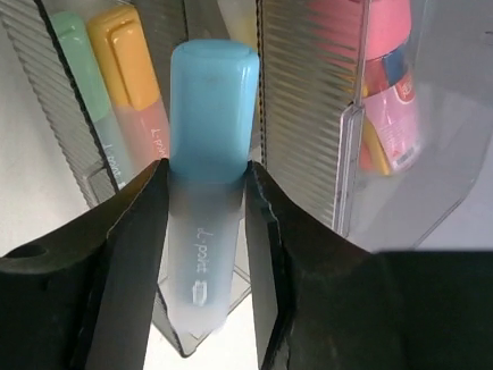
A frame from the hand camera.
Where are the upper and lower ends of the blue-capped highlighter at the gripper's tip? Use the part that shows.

(212, 39) and (197, 335)

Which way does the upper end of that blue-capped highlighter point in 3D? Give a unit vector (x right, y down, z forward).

(0.08, -0.84, -0.54)

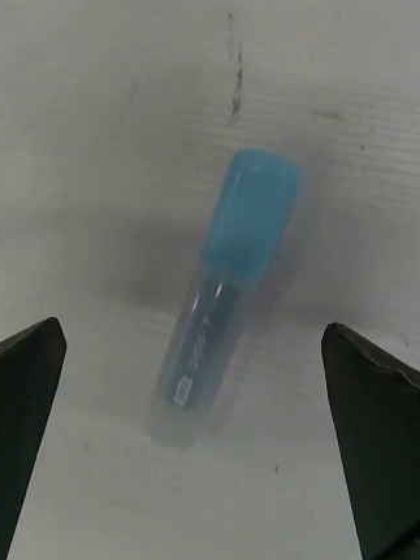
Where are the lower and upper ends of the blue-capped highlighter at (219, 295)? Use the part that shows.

(170, 442) and (268, 151)

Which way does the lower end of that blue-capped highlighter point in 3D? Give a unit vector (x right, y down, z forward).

(-0.28, 0.88, 0.39)

